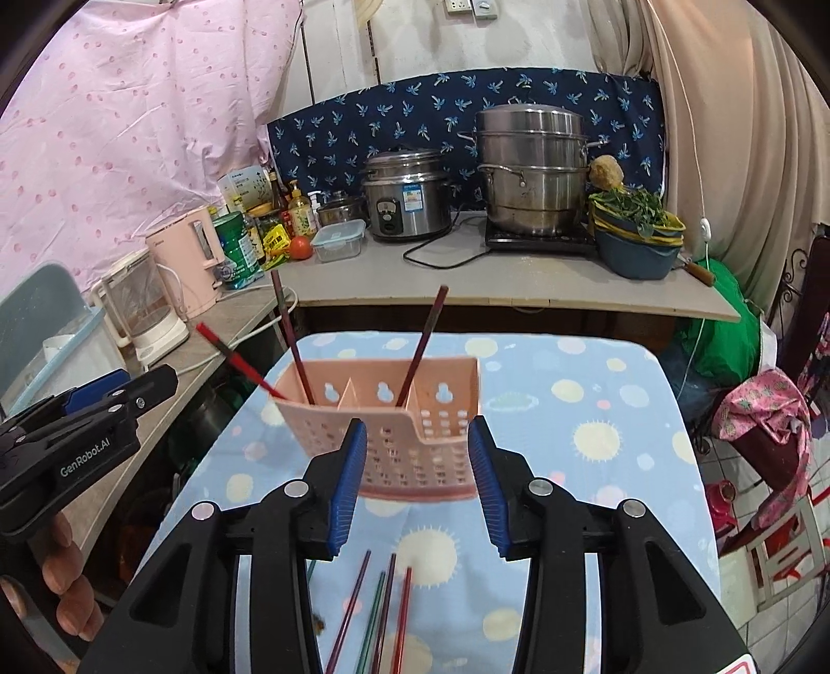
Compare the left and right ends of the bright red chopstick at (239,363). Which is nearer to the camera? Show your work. Ends: right (284,401); left (197,324)
Axis, left to right (right, down, forward): x=0.31, y=0.61, z=0.73
Result: the left end
